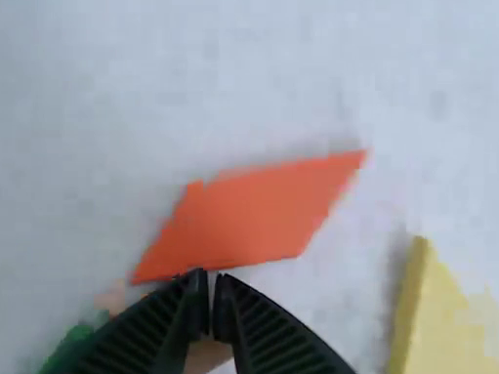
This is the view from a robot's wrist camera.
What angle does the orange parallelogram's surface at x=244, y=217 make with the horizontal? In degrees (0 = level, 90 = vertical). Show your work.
Normal (right, down, forward): x=0.02, y=0.10, z=-0.99
Up: x=0.04, y=0.08, z=-1.00
Result: 1°
